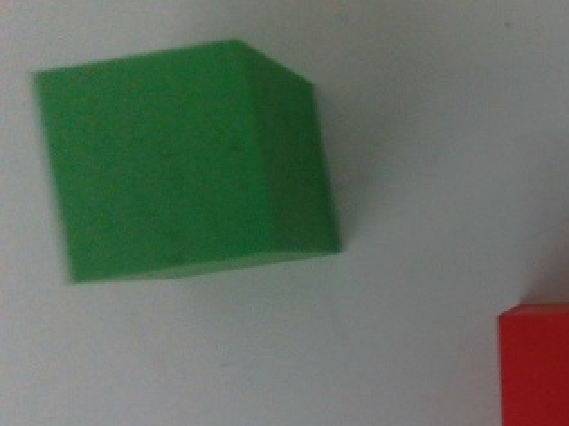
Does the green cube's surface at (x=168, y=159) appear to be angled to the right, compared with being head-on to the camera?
no

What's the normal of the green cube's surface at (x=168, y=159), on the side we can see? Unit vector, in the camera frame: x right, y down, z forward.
(-0.29, 0.01, -0.96)

